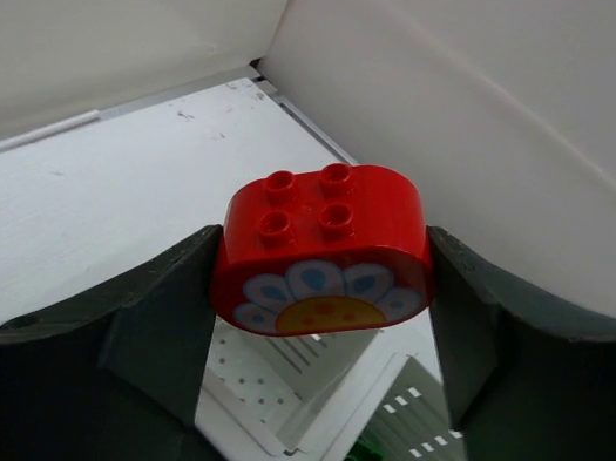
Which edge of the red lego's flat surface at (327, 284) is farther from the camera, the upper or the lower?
Lower.

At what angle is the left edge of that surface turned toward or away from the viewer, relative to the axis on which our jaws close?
Toward by 1 deg.

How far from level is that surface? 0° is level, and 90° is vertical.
85 deg.

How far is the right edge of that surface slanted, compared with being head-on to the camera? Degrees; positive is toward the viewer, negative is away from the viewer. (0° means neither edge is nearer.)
0

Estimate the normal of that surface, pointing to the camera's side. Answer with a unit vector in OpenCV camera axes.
[-0.04, 0.71, -0.70]

